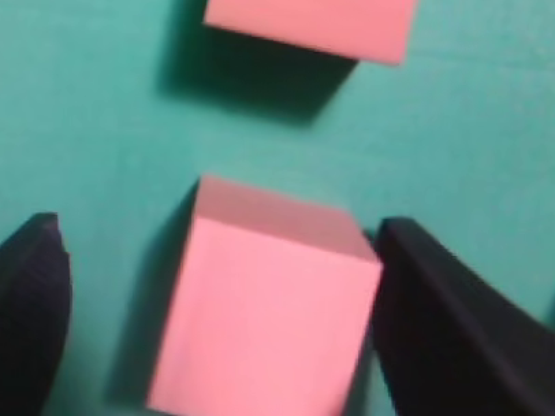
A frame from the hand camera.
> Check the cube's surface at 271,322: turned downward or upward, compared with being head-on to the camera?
down
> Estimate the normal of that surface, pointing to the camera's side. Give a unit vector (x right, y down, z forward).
x=0.00, y=0.24, z=-0.97
